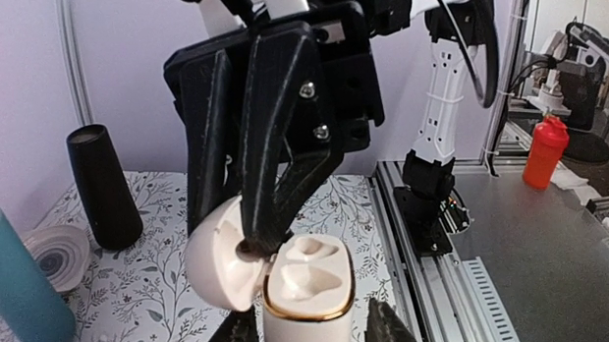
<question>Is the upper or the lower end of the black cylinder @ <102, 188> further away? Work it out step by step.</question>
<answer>Ends: lower <126, 247>; upper <82, 127>
Axis, upper to lower (right, down, forward): (0.04, 0.86, 0.51)
Result: The lower end.</answer>
